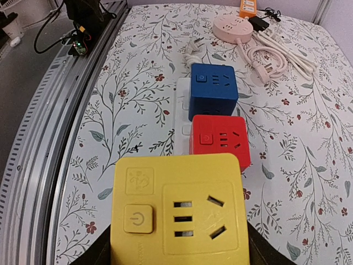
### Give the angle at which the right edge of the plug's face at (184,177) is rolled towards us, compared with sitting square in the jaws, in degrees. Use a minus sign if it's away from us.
0

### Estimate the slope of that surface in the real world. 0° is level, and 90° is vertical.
1°

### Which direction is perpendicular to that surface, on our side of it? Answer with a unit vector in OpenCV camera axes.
[-0.01, -0.46, -0.89]

